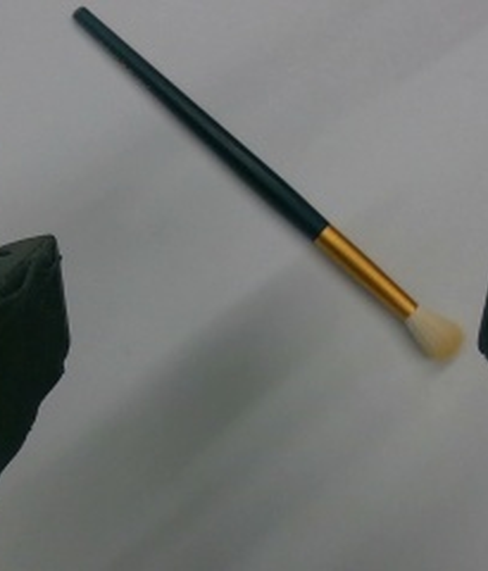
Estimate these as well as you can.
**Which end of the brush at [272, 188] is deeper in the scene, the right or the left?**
Left

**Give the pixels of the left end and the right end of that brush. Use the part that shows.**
[76, 11] and [455, 353]

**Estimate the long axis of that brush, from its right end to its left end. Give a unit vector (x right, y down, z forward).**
x=-0.73, y=-0.68, z=0.09

